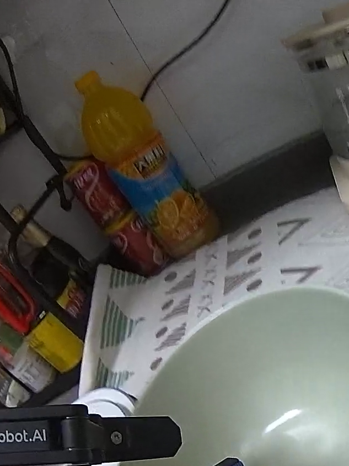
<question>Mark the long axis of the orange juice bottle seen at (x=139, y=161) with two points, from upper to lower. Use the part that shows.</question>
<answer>(x=84, y=74) and (x=199, y=250)</answer>
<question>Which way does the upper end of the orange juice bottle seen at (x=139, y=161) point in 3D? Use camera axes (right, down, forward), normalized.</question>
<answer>[-0.58, -0.77, -0.27]</answer>
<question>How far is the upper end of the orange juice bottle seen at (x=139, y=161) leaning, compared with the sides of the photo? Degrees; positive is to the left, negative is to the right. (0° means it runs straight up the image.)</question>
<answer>33</answer>
